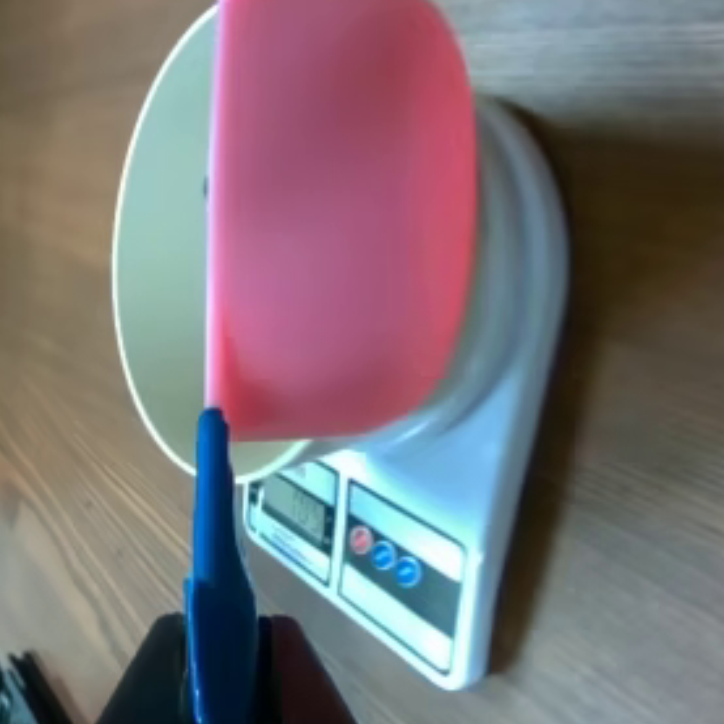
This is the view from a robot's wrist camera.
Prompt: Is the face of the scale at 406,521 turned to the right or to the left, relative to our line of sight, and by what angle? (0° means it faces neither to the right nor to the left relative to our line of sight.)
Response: Left by 48°

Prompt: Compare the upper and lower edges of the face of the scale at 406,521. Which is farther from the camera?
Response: Lower

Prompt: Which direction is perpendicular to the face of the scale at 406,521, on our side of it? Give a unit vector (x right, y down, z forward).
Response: (-0.76, 0.08, -0.64)

